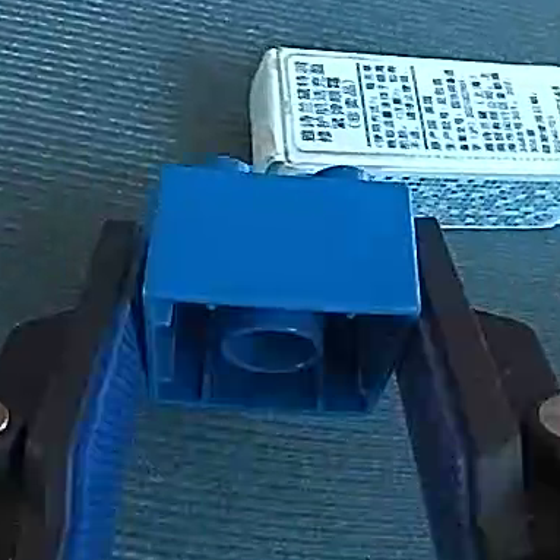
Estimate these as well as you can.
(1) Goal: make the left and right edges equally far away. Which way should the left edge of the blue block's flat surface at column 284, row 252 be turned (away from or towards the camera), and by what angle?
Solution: Turn it away from the camera by 7 deg.
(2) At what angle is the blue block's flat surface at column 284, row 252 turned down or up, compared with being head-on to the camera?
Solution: Up by 31 deg.
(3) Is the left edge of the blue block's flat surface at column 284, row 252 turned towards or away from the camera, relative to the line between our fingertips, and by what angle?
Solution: Towards the camera by 5 deg.
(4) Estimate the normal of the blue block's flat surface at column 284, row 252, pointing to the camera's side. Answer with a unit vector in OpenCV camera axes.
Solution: (0.11, -0.48, -0.87)
